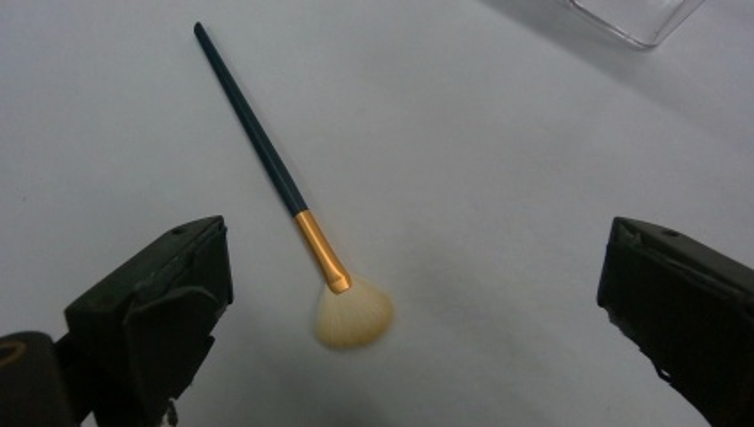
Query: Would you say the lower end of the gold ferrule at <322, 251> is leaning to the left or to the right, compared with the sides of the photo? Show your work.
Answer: Ends: lower <344, 291>; upper <301, 211>
Result: Right.
